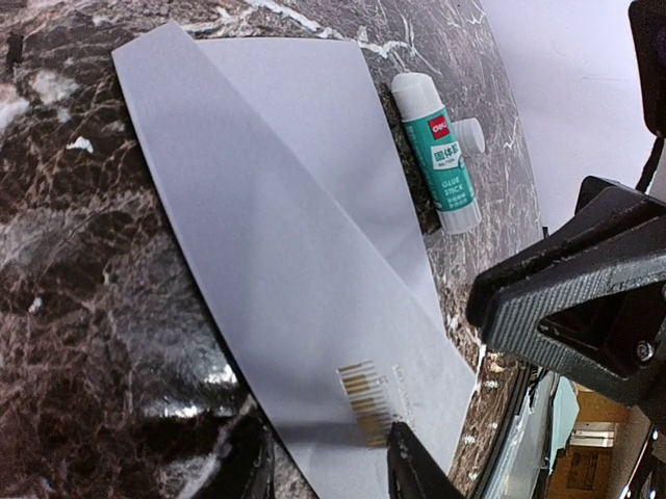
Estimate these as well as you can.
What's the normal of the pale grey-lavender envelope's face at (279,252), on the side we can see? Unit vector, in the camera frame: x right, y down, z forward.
(0.72, -0.07, -0.69)
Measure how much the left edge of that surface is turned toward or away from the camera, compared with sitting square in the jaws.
Toward by 46°
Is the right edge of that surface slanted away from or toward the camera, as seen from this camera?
Away
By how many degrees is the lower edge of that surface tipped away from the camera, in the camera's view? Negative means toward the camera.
-5
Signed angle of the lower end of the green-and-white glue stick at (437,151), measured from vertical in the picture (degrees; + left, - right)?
-19
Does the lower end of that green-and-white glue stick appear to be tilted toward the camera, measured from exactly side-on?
No
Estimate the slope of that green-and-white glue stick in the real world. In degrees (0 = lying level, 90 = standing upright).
1°
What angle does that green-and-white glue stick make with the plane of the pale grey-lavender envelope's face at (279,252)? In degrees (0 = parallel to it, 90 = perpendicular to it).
2°
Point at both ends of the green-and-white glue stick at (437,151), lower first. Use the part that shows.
(463,232) and (406,71)
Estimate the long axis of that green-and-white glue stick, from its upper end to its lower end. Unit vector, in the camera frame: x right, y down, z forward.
(0.40, 0.83, 0.39)
